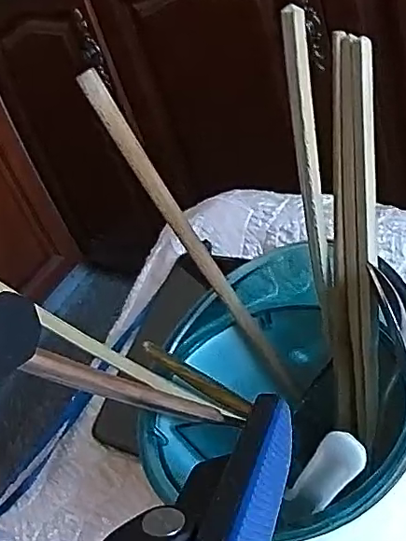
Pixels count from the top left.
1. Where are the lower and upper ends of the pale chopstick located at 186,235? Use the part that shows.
298,396 and 85,70
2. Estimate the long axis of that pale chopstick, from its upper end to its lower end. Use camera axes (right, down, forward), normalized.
[0.52, 0.76, 0.39]
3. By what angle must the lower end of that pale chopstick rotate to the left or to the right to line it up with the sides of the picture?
turn it 33 degrees left
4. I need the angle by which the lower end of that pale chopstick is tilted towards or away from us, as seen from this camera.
22 degrees away
